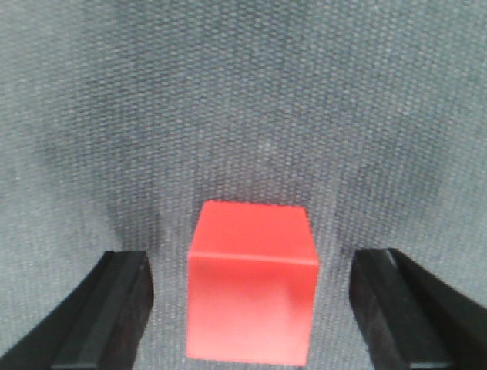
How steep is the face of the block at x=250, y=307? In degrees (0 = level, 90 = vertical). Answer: 3°
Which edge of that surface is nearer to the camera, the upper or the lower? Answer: the upper edge
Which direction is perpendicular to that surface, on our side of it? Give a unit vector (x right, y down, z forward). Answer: x=-0.04, y=0.31, z=-0.95
